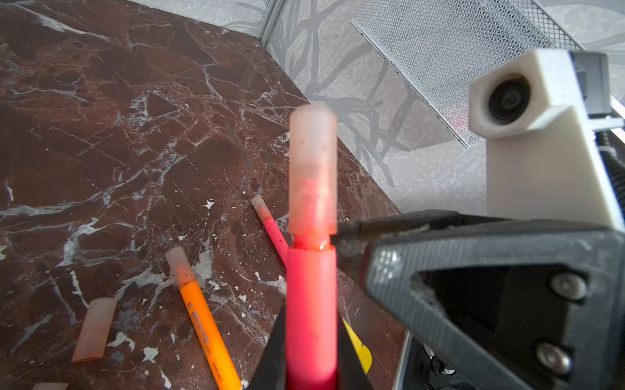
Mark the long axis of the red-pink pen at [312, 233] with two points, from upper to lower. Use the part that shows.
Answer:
[310, 104] and [315, 389]
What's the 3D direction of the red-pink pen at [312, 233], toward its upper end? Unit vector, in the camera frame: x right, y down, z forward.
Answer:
[-0.02, -0.99, 0.10]
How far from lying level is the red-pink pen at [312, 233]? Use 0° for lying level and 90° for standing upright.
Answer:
29°
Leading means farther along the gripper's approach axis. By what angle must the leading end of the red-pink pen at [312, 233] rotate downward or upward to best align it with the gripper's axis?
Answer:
turn it 57° down
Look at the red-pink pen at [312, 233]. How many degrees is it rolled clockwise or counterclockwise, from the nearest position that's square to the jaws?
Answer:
1° CCW
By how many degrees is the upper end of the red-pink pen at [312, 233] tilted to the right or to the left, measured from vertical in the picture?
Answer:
1° left
